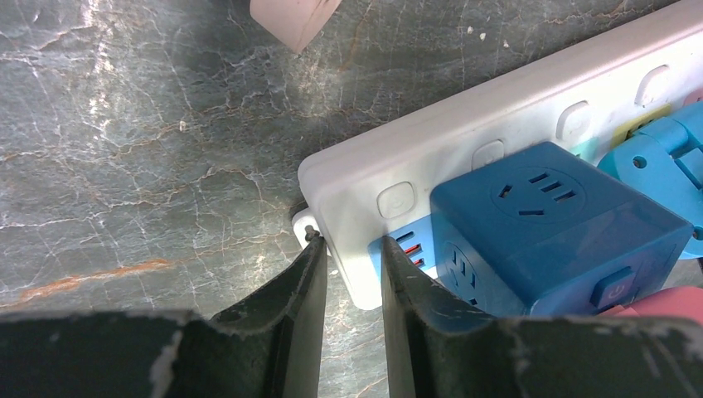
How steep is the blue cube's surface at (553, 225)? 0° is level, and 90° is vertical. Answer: 89 deg.
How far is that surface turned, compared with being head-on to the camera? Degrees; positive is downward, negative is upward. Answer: -42
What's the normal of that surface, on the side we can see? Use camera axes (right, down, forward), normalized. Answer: x=-0.26, y=-0.71, z=-0.65
